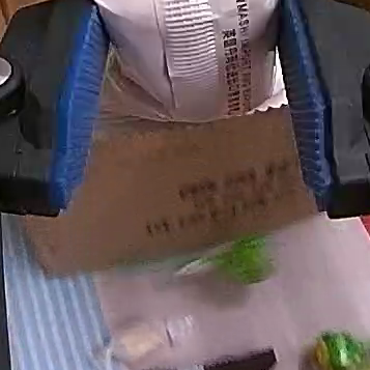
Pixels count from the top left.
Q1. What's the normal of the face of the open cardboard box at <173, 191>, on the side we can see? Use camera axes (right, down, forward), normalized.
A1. [0.26, 0.87, -0.41]

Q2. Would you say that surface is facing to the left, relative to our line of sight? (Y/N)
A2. N

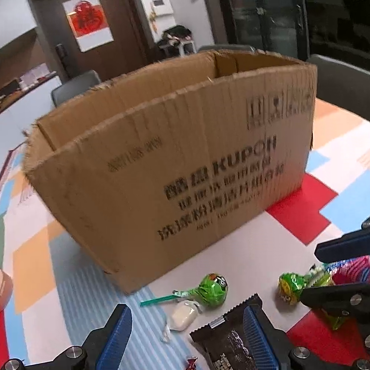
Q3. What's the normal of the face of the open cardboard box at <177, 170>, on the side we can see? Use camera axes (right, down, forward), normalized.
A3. [0.50, 0.49, -0.72]

